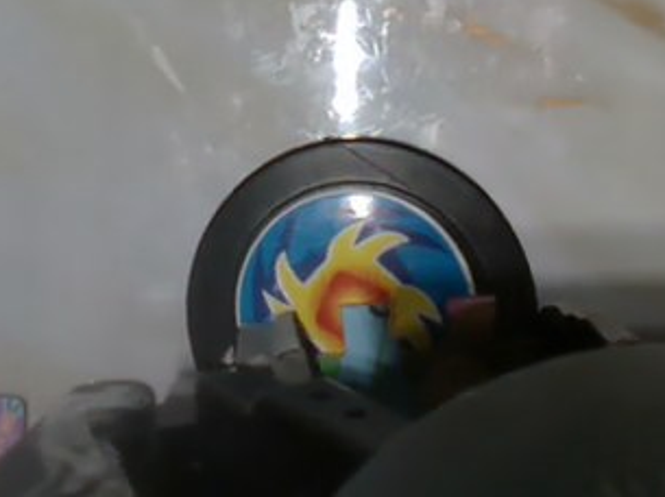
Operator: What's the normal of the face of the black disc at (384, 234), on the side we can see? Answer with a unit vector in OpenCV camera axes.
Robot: (-0.06, 0.01, -1.00)
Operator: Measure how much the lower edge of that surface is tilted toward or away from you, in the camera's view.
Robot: 0 degrees
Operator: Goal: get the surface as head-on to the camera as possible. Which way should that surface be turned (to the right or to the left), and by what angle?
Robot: 0 degrees
